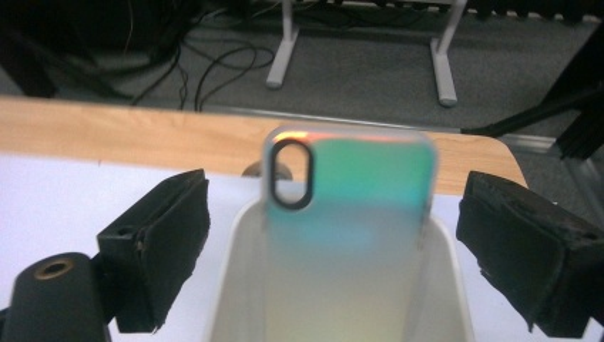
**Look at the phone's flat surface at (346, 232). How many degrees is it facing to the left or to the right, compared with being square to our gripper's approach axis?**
Left by 4°

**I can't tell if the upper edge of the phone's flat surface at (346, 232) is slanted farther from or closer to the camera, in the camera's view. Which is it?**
Closer

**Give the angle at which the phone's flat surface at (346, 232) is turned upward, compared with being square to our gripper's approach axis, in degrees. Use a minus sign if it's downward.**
-1

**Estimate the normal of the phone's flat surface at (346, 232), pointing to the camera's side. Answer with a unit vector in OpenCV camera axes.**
[-0.06, 0.33, -0.94]

